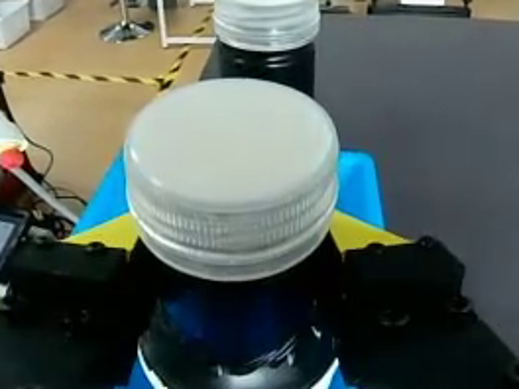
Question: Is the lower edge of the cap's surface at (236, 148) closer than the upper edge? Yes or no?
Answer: Yes

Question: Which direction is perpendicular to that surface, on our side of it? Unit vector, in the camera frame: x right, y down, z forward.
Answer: [0.02, -0.58, -0.81]

